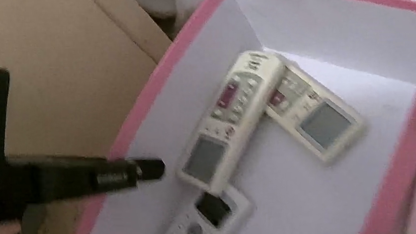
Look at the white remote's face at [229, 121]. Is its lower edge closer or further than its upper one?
closer

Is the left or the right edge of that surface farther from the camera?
left

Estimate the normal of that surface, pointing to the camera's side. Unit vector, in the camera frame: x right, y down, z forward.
(-0.50, -0.41, -0.76)

